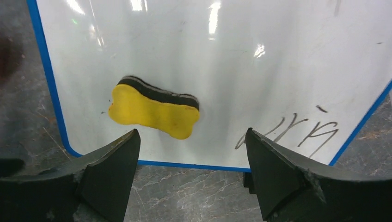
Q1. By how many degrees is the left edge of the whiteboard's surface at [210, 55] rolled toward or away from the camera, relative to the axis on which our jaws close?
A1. Toward by 2°.

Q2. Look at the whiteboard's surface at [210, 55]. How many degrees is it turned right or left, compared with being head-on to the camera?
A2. Right by 6°.

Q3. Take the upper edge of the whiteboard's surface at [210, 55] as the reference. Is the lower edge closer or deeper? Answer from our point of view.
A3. Deeper.

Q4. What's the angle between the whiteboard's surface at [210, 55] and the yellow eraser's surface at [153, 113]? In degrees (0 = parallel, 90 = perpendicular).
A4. 2°.

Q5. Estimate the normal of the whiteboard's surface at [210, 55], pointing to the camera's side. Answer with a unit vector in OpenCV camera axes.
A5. [0.04, 0.52, -0.86]

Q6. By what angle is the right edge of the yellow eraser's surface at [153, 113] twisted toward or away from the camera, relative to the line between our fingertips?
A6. Away by 1°.

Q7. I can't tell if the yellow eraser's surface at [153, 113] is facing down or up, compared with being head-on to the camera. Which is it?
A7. Down.

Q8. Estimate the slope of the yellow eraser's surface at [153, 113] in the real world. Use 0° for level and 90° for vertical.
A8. 42°.

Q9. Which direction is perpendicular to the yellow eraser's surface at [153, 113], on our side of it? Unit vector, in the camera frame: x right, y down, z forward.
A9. [0.02, 0.51, -0.86]

